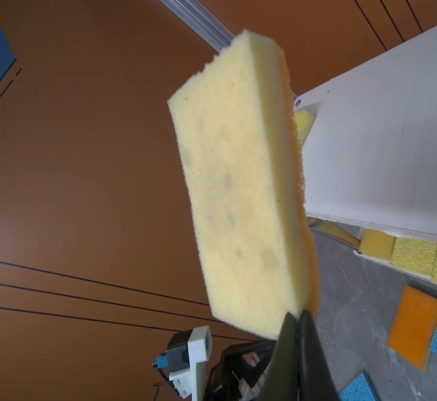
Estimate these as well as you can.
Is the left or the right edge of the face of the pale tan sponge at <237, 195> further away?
Left.

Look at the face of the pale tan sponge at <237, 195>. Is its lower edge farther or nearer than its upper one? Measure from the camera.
Farther.

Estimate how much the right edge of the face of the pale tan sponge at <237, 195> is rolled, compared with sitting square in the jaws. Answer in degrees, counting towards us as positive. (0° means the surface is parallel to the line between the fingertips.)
40

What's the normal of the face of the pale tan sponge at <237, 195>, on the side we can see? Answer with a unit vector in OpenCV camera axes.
x=-0.85, y=0.20, z=-0.48

